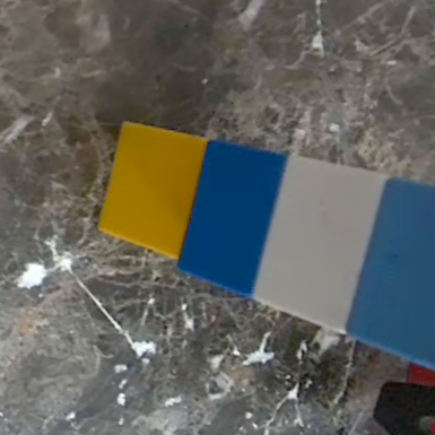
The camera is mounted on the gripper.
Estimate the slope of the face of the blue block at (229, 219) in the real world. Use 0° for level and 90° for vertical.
86°
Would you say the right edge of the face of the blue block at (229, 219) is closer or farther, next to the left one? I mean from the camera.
closer
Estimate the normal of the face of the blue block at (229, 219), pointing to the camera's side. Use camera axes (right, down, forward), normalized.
(-0.60, -0.13, -0.79)
